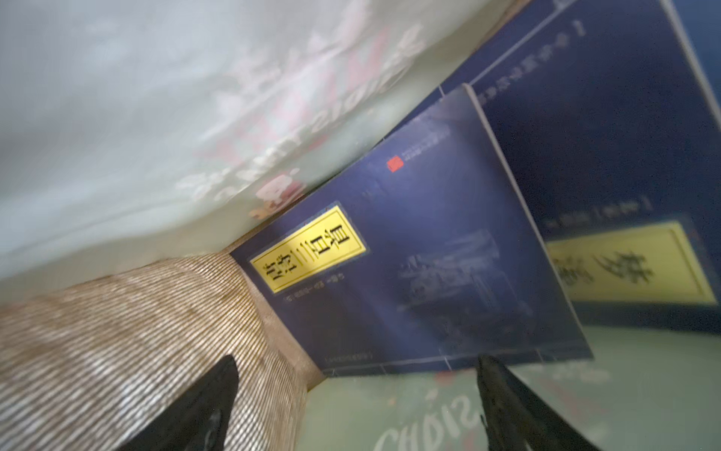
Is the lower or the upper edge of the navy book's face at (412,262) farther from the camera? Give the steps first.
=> Normal (right, down, forward): x=-0.37, y=0.42, z=-0.83
Result: The lower edge.
